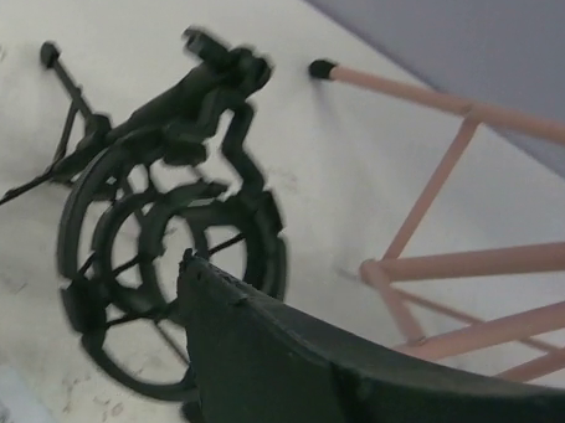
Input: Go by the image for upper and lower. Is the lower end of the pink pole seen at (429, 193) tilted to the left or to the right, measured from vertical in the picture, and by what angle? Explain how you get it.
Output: Ends: lower (387, 260); upper (475, 120)
Result: Left by 32 degrees
